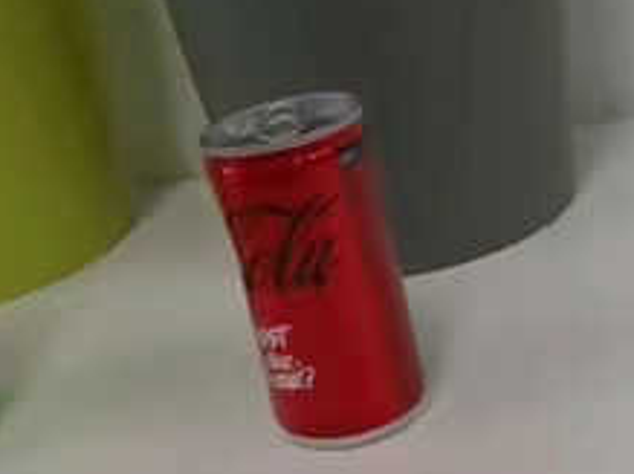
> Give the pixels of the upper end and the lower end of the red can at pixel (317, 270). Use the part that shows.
(272, 101) and (363, 442)
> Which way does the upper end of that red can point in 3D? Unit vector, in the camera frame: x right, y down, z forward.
x=-0.24, y=-0.90, z=-0.37
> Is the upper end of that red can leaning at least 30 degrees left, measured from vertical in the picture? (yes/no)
No.
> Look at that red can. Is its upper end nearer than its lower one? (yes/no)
Yes.
